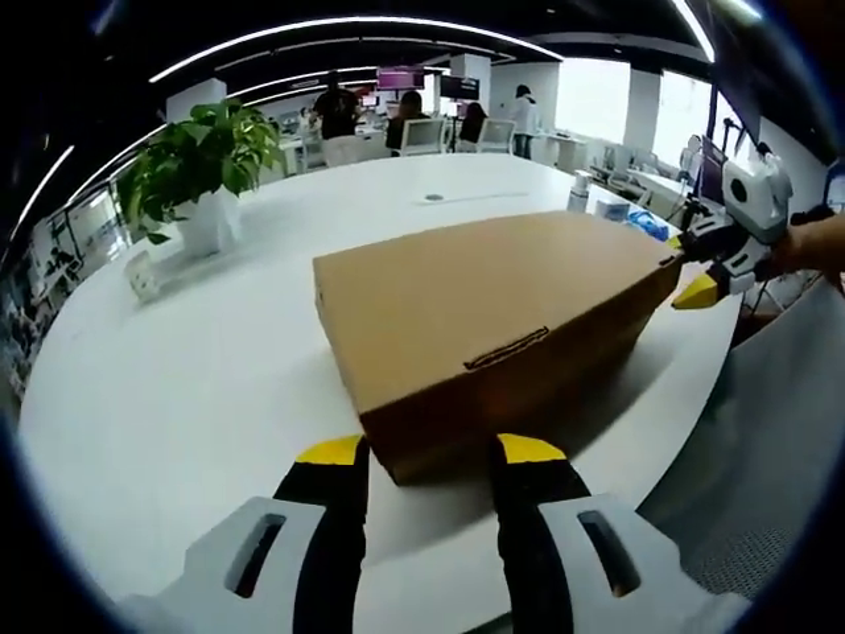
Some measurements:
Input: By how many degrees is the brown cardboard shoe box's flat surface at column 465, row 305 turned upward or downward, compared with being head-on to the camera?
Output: 56° up
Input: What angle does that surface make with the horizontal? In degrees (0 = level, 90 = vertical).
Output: 6°
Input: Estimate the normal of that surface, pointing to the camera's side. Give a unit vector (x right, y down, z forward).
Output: [-0.07, -0.80, -0.59]
